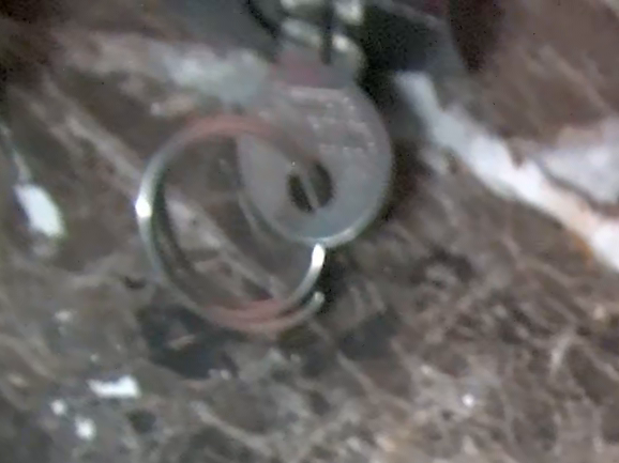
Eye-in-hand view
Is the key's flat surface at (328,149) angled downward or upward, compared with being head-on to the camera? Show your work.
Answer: Normal (right, down, forward): (-0.50, -0.30, -0.81)
Result: up
